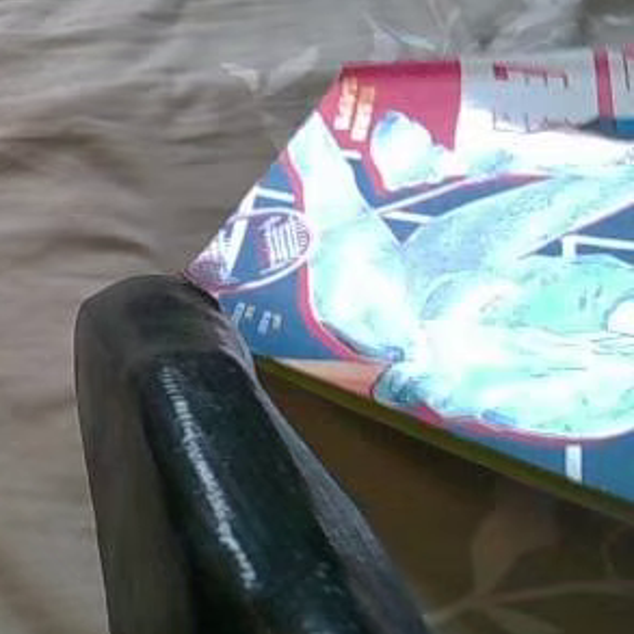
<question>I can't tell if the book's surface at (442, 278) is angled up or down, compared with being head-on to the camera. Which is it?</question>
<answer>Up.</answer>
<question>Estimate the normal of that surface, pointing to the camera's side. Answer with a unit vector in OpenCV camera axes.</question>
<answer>x=-0.19, y=-0.56, z=-0.80</answer>
